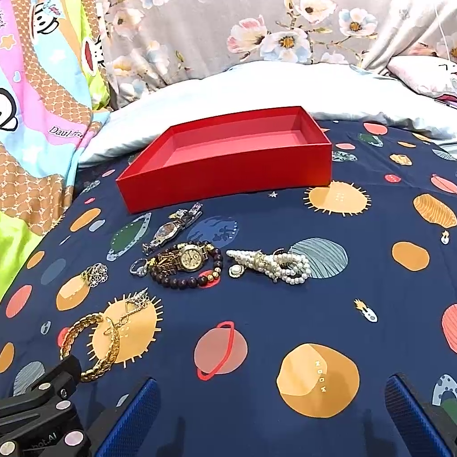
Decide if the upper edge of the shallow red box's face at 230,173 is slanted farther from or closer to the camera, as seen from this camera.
closer
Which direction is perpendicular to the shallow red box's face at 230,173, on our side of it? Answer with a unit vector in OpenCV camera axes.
(-0.06, 0.60, -0.79)
